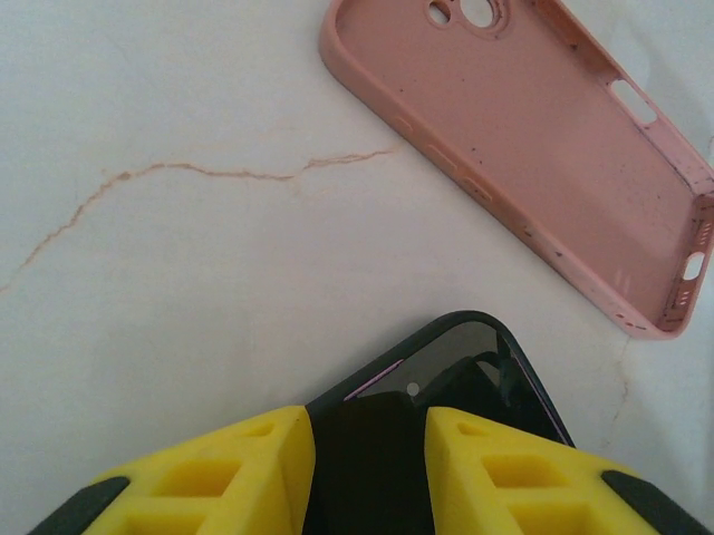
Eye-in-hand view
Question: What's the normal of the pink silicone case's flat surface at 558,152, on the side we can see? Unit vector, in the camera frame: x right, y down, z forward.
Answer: [0.35, -0.15, -0.92]

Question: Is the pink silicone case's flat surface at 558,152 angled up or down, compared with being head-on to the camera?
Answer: up

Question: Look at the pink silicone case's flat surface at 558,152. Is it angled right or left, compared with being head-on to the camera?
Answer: right

